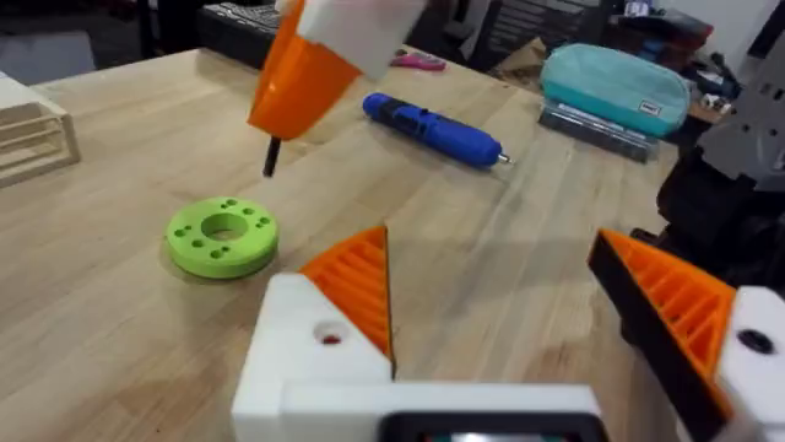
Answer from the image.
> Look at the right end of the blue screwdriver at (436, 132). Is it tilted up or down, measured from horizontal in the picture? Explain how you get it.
Ends: right (510, 163); left (363, 100)
Result: Down
